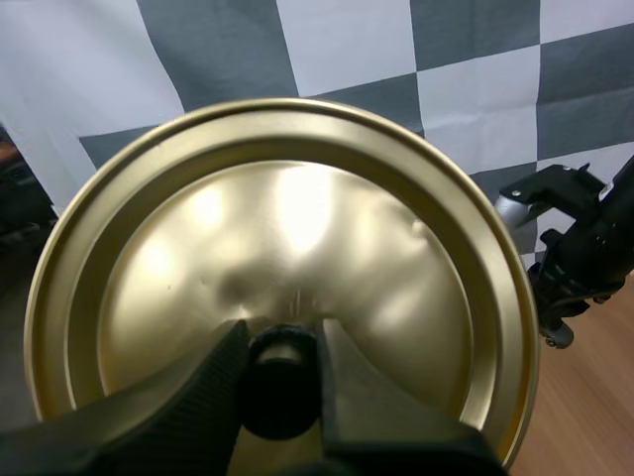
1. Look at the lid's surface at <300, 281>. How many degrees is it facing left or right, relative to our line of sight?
Left by 5°.
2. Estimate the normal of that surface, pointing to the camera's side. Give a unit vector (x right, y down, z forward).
x=-0.04, y=-0.01, z=-1.00
